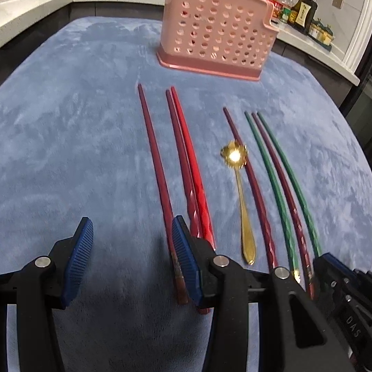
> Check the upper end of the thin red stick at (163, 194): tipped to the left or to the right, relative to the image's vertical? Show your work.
Ends: upper (139, 83); lower (181, 304)
Result: To the left
